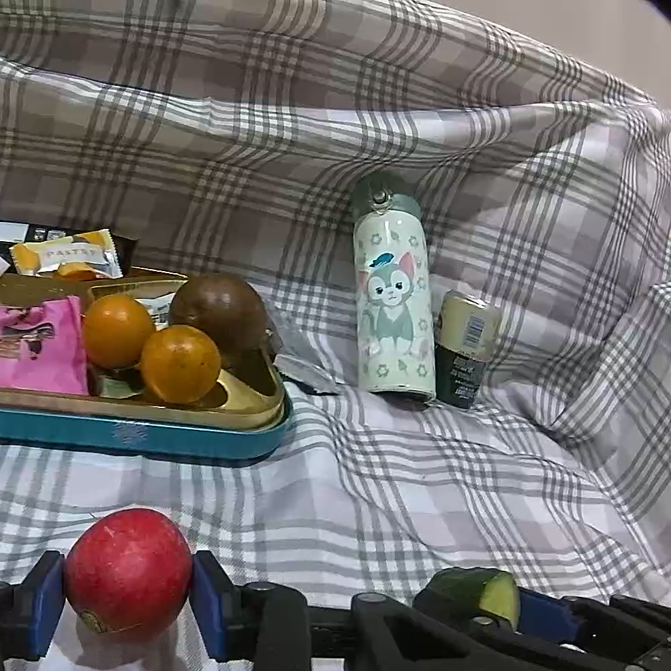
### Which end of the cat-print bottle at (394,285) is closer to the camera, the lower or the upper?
Lower

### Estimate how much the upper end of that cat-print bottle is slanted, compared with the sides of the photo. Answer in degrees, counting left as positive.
4

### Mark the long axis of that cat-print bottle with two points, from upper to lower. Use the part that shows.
(382,172) and (397,400)

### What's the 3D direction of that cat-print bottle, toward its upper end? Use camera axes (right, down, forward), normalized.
(0.01, -0.96, 0.29)

